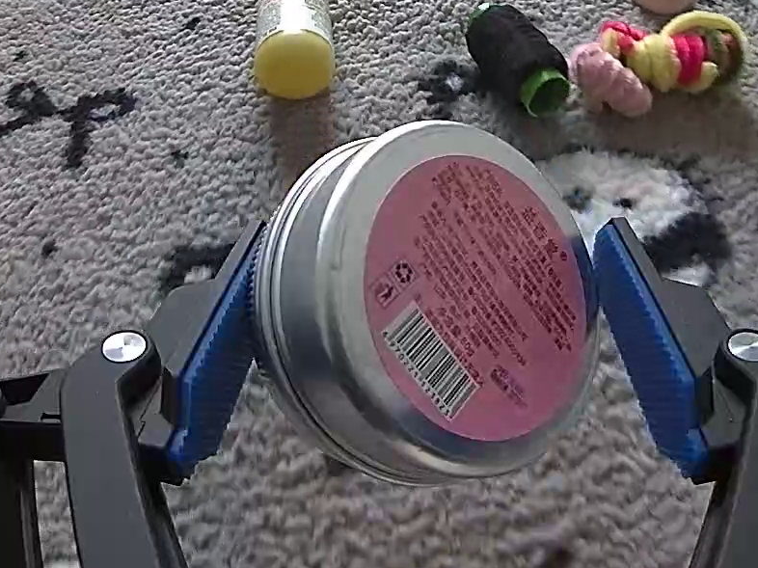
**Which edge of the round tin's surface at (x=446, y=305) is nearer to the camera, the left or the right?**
Left

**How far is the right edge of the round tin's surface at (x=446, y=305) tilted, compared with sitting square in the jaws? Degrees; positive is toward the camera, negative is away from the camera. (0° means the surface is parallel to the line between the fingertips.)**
-34

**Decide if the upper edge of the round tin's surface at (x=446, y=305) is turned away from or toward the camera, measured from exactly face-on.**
Away

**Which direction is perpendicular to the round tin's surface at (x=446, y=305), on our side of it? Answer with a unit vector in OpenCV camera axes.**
x=0.49, y=-0.17, z=-0.85

